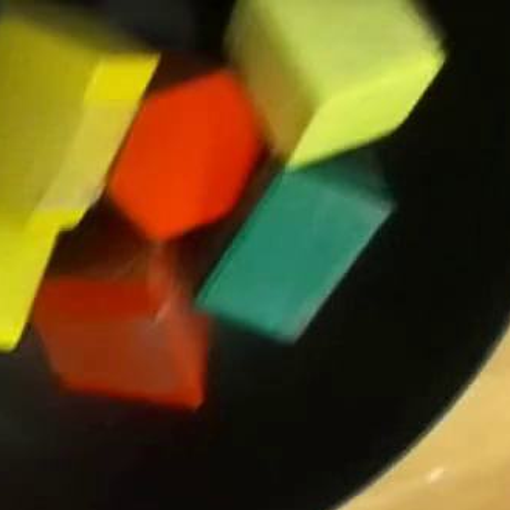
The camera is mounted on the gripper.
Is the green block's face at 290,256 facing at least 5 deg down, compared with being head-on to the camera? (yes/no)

yes

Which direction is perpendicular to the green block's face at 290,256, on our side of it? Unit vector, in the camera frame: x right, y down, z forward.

(0.03, 0.45, -0.89)

